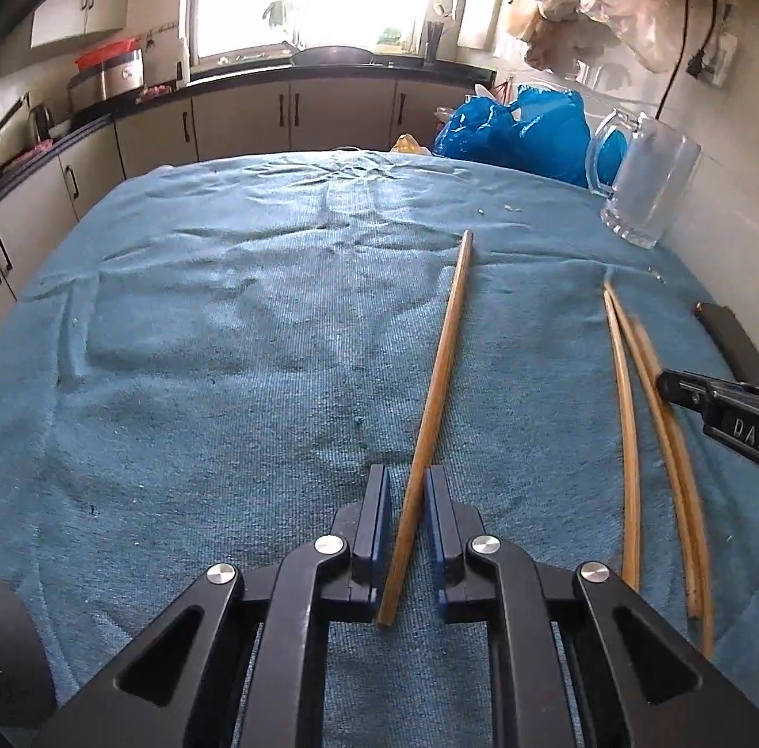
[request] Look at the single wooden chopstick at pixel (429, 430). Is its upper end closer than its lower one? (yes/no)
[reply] no
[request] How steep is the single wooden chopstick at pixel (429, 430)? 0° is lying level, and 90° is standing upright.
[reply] 1°
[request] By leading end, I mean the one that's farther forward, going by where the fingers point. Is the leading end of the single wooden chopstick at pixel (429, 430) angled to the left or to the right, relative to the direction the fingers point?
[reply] right
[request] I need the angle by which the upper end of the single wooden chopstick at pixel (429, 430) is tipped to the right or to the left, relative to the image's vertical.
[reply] right by 12°
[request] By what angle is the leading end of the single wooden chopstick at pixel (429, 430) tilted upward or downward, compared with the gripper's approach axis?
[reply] up by 38°
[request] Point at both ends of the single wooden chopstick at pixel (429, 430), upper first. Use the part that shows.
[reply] (469, 231) and (383, 625)
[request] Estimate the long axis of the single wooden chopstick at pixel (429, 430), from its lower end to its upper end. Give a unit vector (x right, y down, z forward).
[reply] [0.26, -0.76, 0.59]
